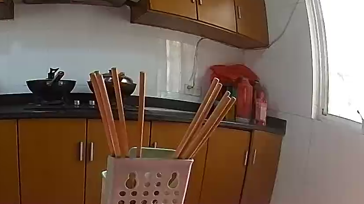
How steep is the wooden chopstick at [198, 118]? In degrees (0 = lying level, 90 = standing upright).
65°

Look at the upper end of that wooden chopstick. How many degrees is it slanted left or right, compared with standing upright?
Right by 25°

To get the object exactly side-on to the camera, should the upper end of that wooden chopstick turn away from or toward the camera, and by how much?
Turn it away from the camera by 6°

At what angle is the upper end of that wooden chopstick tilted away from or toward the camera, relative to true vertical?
Toward the camera by 4°

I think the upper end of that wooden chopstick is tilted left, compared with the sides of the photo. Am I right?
No

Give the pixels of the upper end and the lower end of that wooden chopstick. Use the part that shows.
[220, 80] and [175, 156]

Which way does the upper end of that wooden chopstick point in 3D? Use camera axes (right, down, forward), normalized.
[0.50, -0.86, -0.08]

